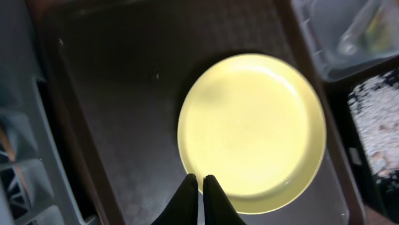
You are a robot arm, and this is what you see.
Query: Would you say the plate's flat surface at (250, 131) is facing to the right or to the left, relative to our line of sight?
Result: right
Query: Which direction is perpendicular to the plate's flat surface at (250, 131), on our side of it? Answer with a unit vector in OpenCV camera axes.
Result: (0.17, -0.05, -0.98)
